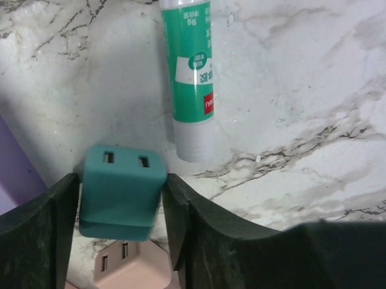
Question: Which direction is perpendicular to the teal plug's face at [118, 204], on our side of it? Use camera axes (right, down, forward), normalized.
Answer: x=0.30, y=0.35, z=-0.89

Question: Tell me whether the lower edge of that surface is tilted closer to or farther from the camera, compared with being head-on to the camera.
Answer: farther from the camera

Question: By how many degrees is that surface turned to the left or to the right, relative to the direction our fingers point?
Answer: to the right by 5°

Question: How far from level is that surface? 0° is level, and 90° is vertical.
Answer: 9°

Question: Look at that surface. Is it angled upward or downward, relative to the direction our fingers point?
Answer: upward

